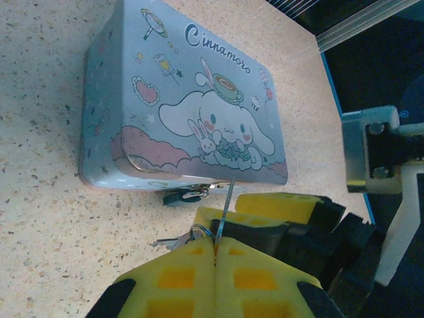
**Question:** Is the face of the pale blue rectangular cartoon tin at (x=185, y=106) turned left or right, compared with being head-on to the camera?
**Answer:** right

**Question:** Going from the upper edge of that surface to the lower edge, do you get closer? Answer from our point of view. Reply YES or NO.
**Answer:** YES

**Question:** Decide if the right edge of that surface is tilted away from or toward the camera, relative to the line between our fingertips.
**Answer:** away

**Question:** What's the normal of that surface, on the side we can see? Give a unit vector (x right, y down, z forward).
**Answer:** (0.70, -0.23, -0.68)

